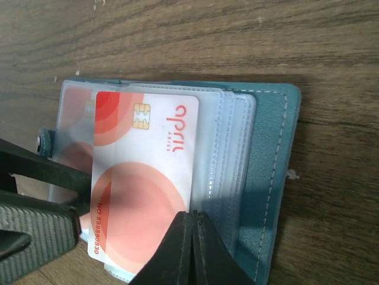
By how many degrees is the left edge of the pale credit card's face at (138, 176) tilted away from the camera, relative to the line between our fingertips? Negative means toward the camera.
24
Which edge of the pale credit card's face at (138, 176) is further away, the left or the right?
Left
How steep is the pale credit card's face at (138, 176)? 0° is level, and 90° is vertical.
10°
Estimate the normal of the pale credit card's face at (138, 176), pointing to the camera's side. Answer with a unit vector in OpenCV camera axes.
x=-0.41, y=0.02, z=-0.91
